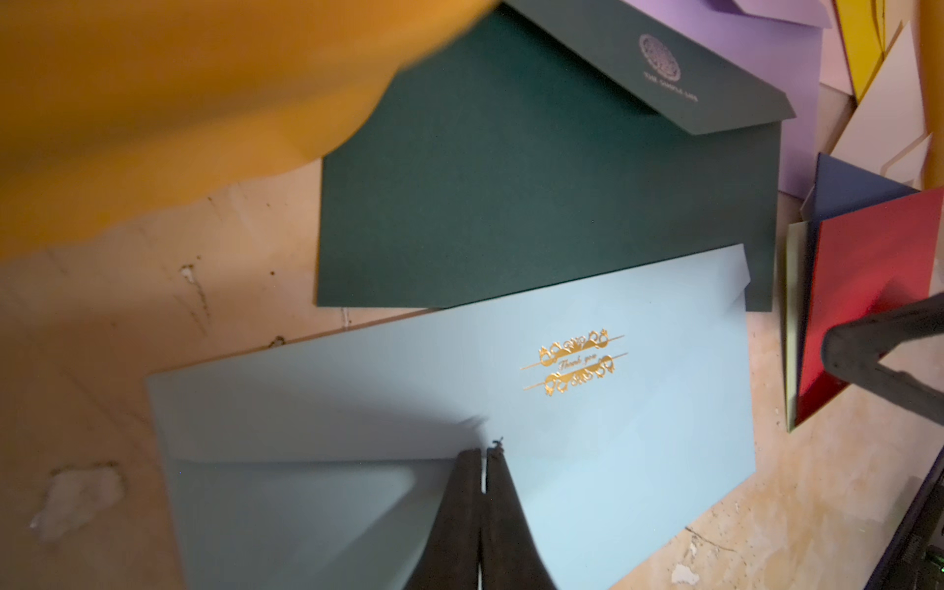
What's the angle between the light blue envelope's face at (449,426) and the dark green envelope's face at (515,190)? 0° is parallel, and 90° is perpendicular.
2 deg
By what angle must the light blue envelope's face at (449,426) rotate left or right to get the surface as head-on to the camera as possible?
turn it 24 deg left
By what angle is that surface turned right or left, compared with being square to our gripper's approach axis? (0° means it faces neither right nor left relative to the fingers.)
28 deg right
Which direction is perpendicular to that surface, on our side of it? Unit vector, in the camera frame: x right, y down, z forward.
x=0.43, y=0.06, z=-0.90
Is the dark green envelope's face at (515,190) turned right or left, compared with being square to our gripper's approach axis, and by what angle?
28 deg right
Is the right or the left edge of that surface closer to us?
left
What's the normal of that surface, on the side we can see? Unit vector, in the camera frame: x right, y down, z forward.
x=0.43, y=0.09, z=-0.90
